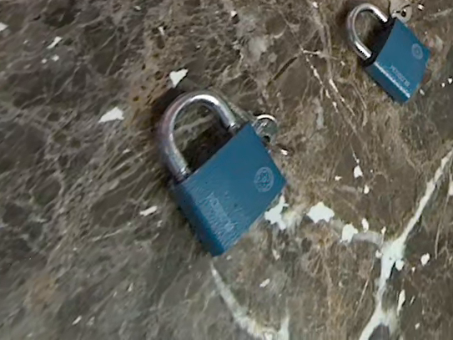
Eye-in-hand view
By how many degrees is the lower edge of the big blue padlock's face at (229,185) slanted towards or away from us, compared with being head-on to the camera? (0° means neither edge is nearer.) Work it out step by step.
Normal (right, down, forward): [0.47, -0.12, -0.88]
Result: Towards us by 7°
